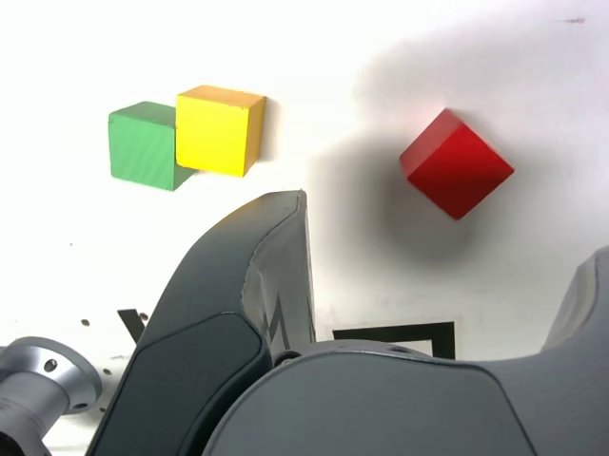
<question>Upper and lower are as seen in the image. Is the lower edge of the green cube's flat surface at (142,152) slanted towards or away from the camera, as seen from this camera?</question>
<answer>away</answer>
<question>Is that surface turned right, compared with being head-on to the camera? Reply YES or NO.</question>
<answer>NO</answer>
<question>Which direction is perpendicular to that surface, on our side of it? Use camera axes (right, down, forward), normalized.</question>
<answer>(-0.15, 0.47, -0.87)</answer>
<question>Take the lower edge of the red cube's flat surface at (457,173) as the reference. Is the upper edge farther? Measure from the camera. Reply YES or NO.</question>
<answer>NO</answer>
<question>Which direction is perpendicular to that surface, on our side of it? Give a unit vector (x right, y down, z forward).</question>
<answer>(-0.18, 0.44, -0.88)</answer>
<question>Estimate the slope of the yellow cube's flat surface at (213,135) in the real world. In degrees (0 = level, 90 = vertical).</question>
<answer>0°</answer>
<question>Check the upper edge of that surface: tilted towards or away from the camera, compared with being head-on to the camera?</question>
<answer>towards</answer>
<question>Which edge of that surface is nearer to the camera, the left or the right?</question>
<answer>right</answer>
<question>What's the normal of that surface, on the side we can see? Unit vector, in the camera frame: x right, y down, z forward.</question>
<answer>(-0.13, 0.47, -0.87)</answer>
